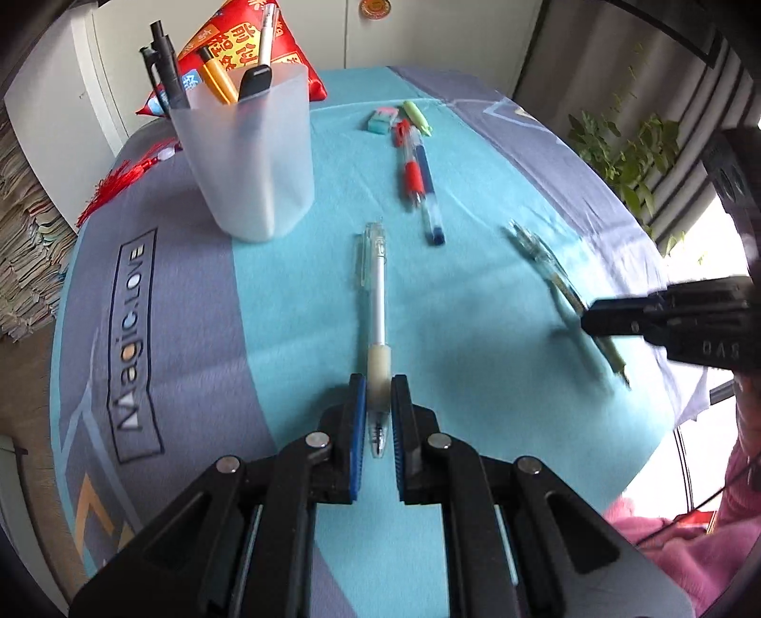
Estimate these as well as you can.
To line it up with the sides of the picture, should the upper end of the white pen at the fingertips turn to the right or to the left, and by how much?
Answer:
Turn it 1° to the right.
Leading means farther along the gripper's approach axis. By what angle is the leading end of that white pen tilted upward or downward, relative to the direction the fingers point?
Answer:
45° upward.
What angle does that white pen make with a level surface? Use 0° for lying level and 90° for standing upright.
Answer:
3°.
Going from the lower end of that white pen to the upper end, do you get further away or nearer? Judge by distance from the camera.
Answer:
Further away.
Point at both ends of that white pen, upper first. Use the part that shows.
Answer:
(x=376, y=222) and (x=379, y=457)
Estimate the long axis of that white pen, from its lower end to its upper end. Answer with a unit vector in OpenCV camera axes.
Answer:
[-0.02, -0.86, 0.50]
